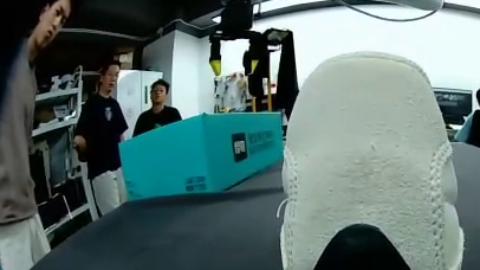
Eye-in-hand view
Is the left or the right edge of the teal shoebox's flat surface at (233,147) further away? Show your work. Normal (right, down, forward): x=0.85, y=-0.13, z=-0.52
Result: the right edge
